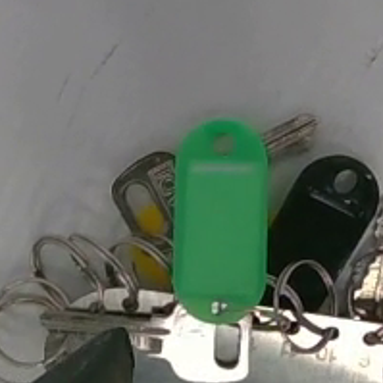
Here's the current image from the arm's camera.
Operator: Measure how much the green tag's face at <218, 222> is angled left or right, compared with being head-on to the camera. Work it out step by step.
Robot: Normal (right, down, forward): x=-0.04, y=-0.11, z=-0.99
Result: 0 degrees
